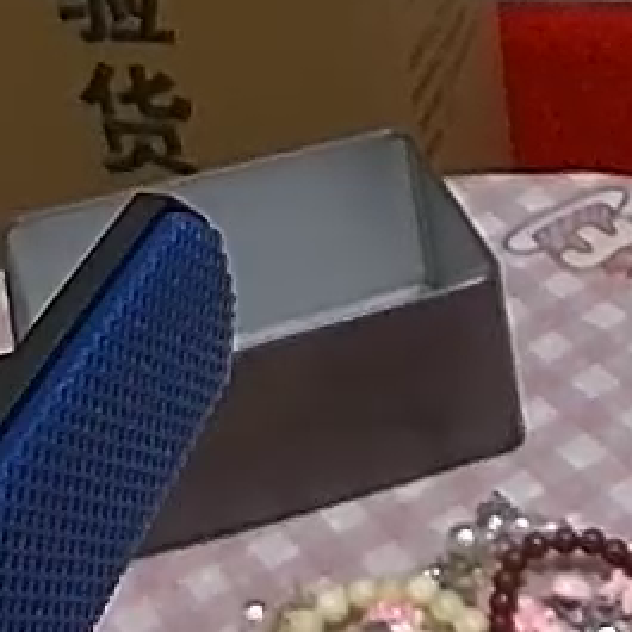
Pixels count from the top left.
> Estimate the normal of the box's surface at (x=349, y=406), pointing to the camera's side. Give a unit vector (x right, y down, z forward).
x=0.25, y=0.55, z=-0.79
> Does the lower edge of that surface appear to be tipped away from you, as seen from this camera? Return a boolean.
True
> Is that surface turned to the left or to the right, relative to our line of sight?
Right
